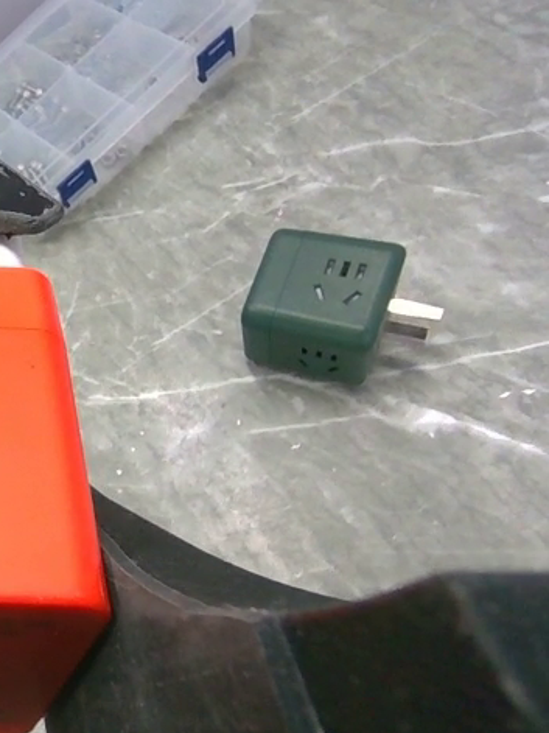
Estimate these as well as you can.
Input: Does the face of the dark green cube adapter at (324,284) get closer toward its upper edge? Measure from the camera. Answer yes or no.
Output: no
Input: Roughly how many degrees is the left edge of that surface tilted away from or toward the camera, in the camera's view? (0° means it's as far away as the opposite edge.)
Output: 3 degrees toward
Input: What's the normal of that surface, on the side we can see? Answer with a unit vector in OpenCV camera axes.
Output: x=0.01, y=-0.37, z=-0.93
